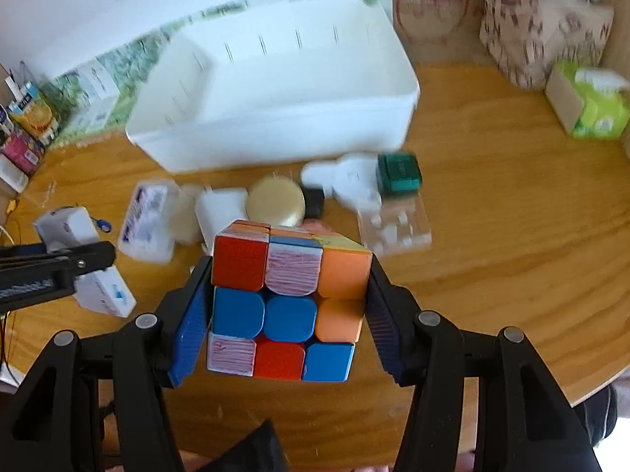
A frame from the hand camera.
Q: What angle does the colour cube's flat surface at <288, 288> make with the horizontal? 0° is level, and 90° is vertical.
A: 36°.
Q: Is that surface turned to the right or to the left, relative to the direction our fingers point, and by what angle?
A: To the right by 4°.
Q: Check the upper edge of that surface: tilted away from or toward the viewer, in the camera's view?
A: Toward the viewer.
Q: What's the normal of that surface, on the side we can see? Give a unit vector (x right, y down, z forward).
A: (0.16, 0.17, -0.97)
